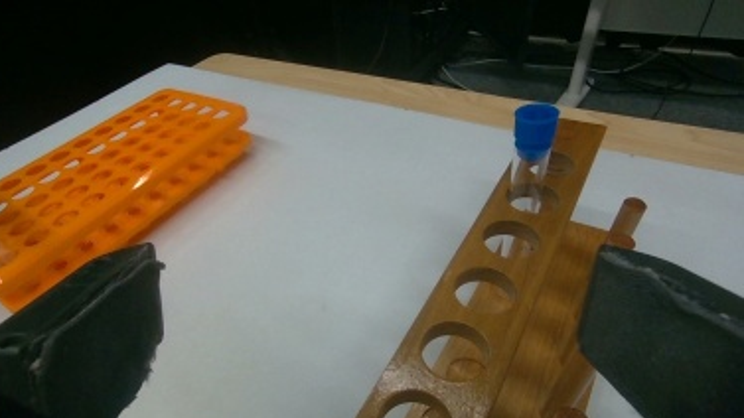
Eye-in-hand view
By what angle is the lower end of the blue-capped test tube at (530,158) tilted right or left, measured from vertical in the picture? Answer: left by 9 deg
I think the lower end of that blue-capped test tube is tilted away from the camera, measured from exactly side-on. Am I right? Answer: yes
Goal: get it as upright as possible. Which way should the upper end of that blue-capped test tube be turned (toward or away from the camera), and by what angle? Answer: turn it away from the camera by 5 deg
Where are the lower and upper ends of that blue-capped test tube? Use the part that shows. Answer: (522,211) and (539,103)
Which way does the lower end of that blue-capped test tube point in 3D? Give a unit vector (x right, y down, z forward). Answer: (0.14, 0.71, 0.69)
